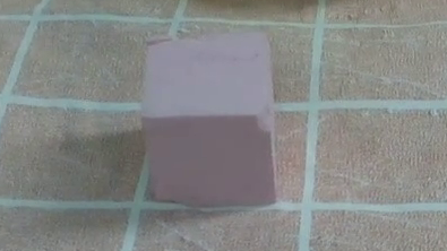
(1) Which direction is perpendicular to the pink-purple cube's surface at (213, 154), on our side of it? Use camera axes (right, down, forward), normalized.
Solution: (-0.08, 0.69, -0.72)
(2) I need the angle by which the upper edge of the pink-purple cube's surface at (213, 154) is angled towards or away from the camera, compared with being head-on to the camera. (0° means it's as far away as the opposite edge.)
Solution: towards by 45 degrees
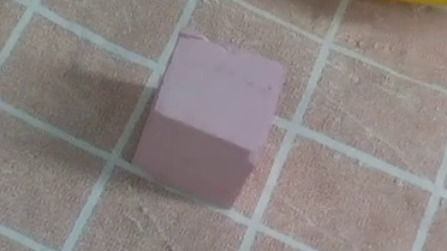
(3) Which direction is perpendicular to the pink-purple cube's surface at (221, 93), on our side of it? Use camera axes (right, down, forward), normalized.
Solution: (0.28, -0.53, -0.80)
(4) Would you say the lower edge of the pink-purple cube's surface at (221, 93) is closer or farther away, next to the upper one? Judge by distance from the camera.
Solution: closer
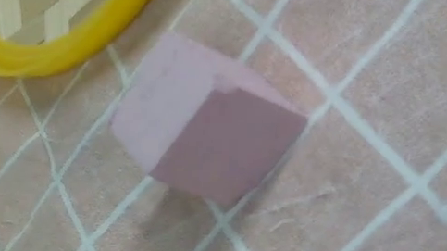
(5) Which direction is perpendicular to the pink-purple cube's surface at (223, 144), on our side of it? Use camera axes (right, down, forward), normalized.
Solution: (0.43, 0.51, -0.74)
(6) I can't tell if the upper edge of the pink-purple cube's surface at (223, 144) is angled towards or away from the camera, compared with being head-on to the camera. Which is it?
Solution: towards
